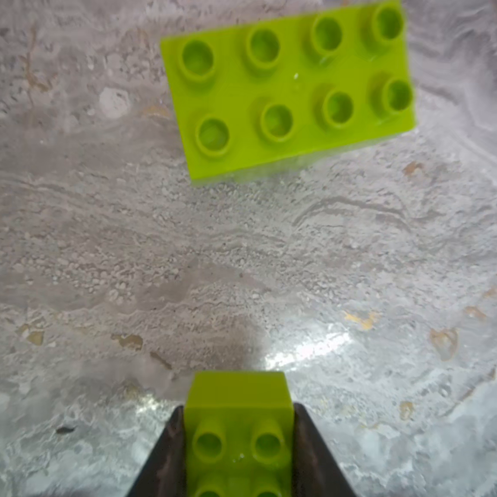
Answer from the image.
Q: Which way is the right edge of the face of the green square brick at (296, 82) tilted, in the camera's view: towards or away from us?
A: Away
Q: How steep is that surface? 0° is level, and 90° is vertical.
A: 1°
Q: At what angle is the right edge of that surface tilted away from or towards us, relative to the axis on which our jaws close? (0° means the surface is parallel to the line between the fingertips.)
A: 8° away
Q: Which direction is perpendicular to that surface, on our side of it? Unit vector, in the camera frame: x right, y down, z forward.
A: [0.16, 0.07, -0.98]
